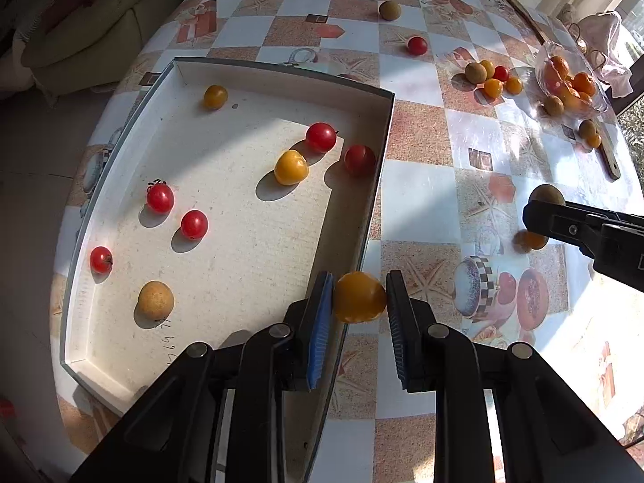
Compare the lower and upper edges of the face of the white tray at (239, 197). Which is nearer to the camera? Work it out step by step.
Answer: Normal (right, down, forward): [0.01, -0.22, -0.98]
Result: lower
